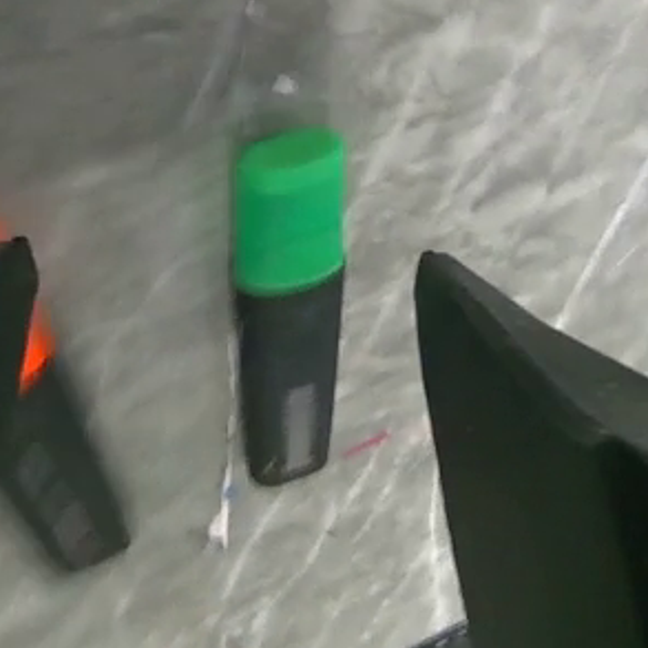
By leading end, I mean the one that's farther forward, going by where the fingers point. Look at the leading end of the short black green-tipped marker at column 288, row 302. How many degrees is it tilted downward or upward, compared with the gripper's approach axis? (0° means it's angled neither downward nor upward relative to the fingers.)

73 degrees upward

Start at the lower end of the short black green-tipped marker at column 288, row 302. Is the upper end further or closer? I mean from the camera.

Closer

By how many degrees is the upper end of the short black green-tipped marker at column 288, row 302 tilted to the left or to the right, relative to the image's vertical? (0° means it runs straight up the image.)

0 degrees

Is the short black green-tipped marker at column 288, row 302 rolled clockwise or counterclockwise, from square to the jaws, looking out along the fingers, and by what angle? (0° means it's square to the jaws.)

1 degree counterclockwise

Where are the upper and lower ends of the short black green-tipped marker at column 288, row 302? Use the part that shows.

column 289, row 128 and column 287, row 486

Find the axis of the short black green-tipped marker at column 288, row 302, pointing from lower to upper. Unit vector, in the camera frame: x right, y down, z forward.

[0.03, -0.73, -0.69]

